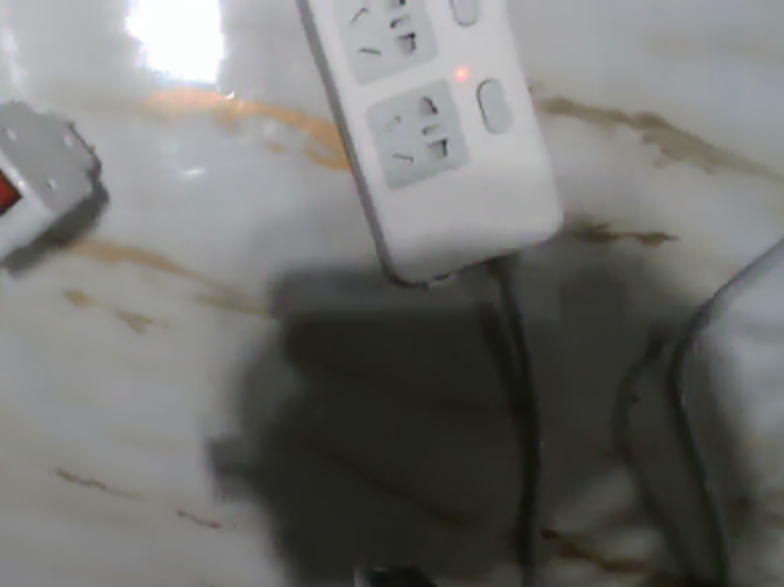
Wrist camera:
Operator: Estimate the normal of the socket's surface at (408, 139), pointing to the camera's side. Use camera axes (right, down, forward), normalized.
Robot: [0.17, 0.18, -0.97]
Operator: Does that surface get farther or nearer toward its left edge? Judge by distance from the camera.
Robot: Nearer.
